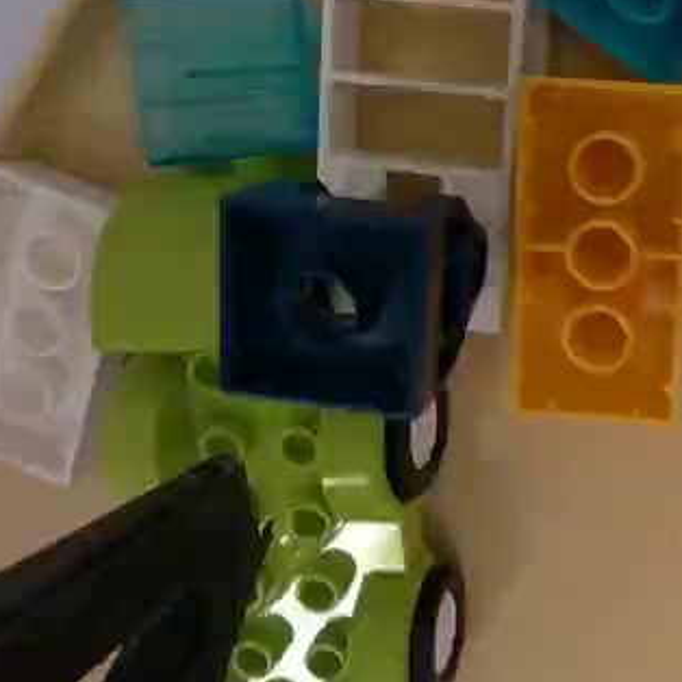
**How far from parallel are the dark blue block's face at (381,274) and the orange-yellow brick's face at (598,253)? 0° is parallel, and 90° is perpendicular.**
2 degrees.

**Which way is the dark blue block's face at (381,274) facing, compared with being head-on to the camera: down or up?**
Down.

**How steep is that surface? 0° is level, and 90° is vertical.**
3 degrees.

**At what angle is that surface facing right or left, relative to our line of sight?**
Left by 26 degrees.

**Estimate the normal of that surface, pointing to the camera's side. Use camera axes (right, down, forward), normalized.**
x=-0.45, y=0.35, z=-0.82

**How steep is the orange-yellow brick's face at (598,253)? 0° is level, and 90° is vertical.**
2 degrees.

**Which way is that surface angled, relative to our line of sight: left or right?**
Left.

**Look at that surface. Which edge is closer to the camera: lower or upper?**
Upper.

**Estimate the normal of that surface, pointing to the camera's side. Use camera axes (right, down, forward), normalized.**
x=-0.43, y=0.32, z=-0.84

